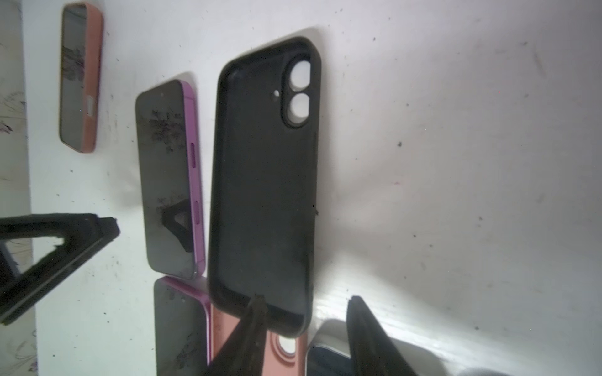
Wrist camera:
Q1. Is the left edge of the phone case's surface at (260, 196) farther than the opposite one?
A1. Yes

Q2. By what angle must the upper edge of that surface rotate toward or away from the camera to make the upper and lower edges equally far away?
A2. Turn it away from the camera by 5 degrees

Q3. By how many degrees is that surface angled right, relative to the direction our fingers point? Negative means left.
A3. -30

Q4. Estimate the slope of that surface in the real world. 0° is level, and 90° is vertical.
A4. 1 degree

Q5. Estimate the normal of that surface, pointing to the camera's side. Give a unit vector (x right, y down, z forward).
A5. (-0.47, 0.03, -0.88)

